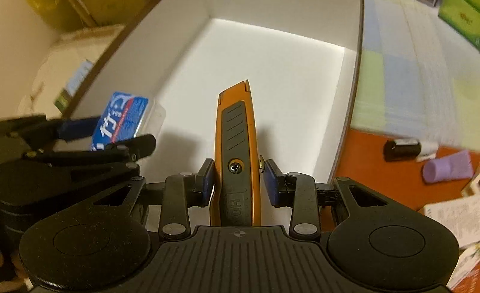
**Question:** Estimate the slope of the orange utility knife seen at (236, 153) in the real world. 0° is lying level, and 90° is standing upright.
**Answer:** 8 degrees.

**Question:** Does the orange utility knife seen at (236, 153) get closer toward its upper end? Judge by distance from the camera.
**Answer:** No.

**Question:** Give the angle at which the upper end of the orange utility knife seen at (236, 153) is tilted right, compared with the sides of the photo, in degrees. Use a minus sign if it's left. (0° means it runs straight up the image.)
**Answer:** 0

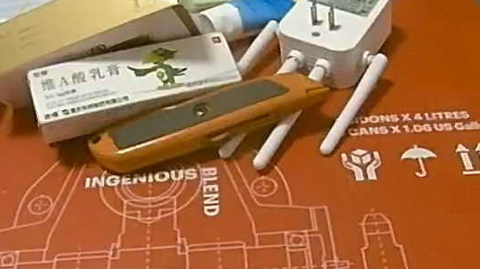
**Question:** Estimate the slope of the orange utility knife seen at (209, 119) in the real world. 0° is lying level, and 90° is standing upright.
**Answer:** 8 degrees.

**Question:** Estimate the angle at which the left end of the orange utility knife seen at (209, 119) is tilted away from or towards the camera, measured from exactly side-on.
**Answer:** Towards by 5 degrees.

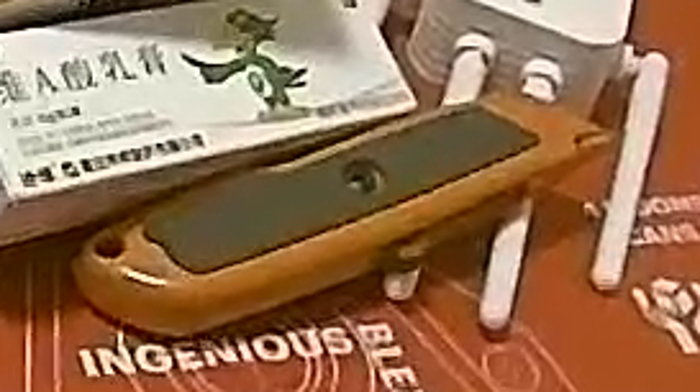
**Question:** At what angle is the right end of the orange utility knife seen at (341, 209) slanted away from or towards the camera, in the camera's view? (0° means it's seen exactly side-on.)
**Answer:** Away by 32 degrees.

